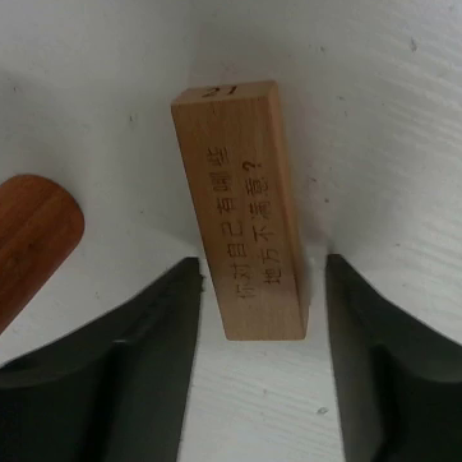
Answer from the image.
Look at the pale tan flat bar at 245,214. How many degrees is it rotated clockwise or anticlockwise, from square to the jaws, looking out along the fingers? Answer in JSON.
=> {"direction": "anticlockwise", "degrees": 7}
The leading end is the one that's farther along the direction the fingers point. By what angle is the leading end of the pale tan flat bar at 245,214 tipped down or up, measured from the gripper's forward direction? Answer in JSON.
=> {"direction": "up", "degrees": 68}
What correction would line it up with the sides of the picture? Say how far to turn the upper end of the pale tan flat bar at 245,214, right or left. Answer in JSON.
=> {"turn": "right", "degrees": 11}
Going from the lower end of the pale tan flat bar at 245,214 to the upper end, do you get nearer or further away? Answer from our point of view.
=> Nearer.
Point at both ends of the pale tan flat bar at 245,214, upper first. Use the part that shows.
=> 220,83 and 270,346
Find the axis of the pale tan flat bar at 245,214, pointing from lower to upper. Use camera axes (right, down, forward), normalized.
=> x=-0.18, y=-0.85, z=-0.50
